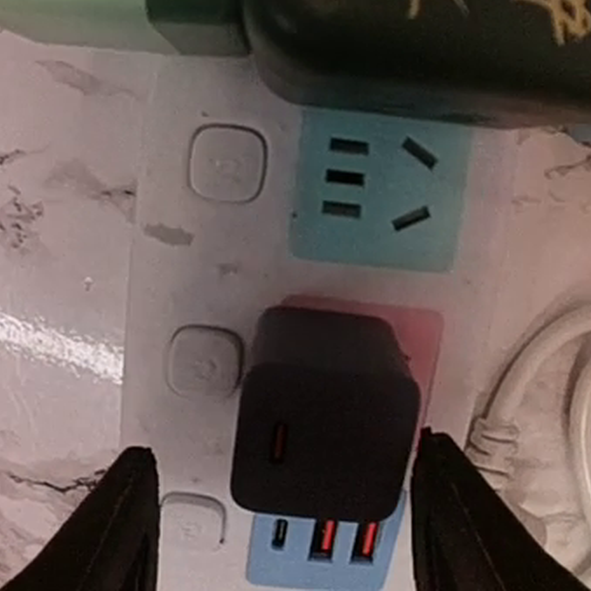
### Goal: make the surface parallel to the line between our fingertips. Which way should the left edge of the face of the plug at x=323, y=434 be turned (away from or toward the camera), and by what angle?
Turn it 2 degrees toward the camera.

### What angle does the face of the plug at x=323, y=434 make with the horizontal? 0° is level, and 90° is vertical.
7 degrees.

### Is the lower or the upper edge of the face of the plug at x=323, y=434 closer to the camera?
Upper.

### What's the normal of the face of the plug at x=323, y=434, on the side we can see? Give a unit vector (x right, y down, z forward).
[0.01, 0.12, -0.99]

